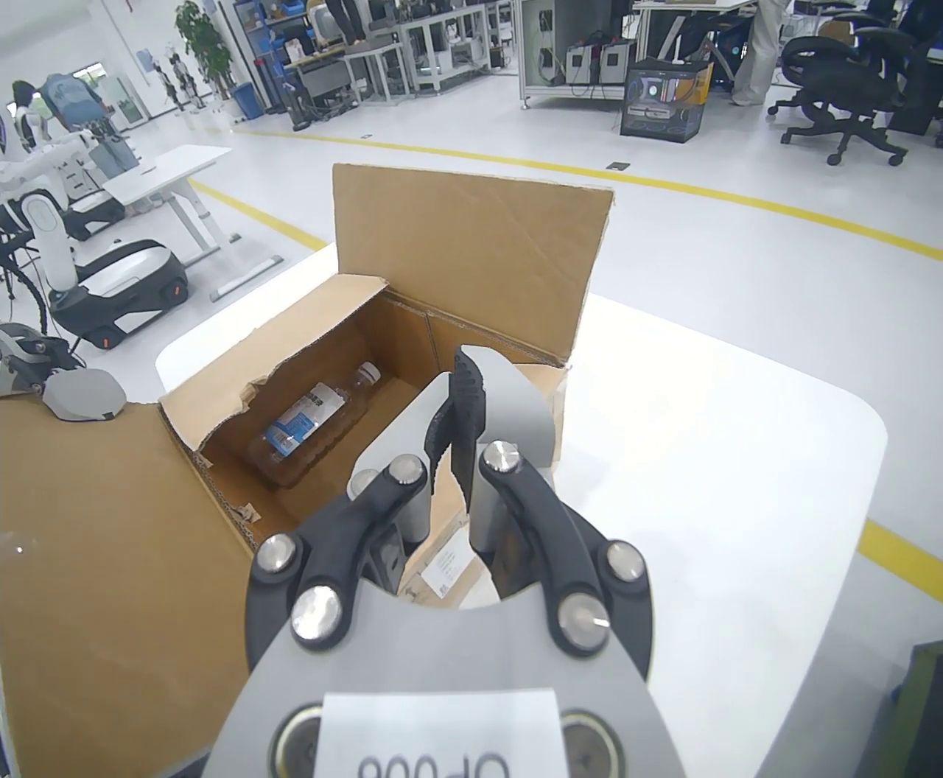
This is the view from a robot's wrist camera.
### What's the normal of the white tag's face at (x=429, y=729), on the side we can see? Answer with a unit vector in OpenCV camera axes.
(0.04, -0.75, -0.66)

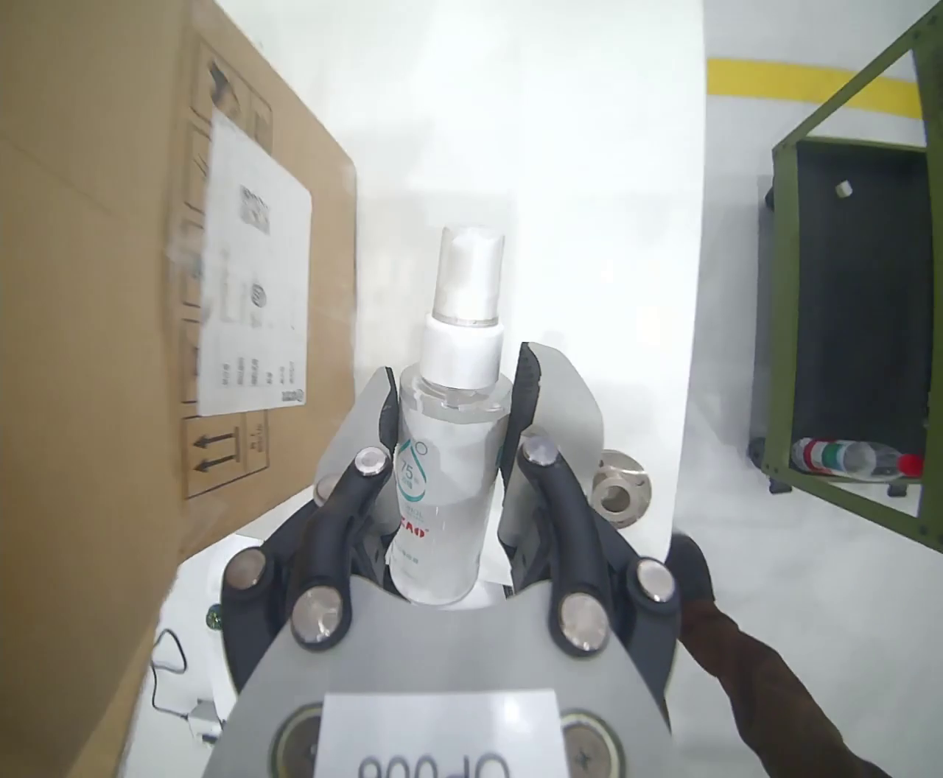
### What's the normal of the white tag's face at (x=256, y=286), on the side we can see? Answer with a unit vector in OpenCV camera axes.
(0.99, 0.02, -0.13)

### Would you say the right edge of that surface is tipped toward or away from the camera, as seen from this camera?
Away from the camera

